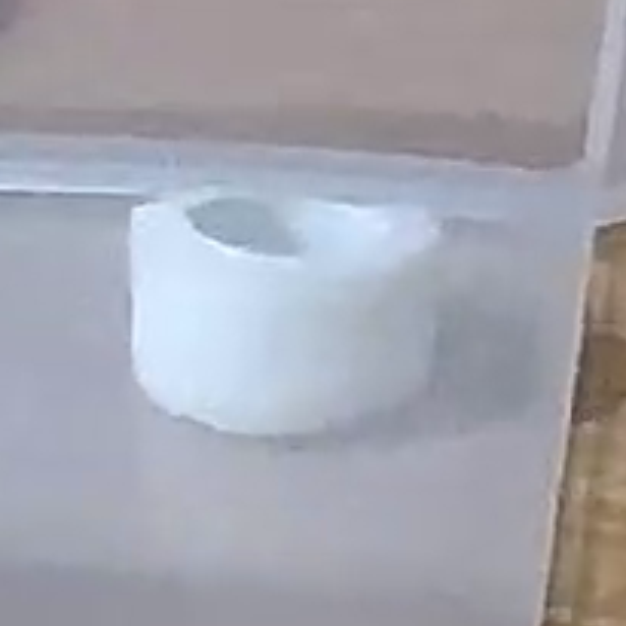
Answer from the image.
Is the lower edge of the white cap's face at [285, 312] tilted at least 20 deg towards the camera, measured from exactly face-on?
No
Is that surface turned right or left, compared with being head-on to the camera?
Left
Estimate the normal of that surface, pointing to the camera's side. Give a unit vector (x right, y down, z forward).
(-0.16, 0.52, -0.84)
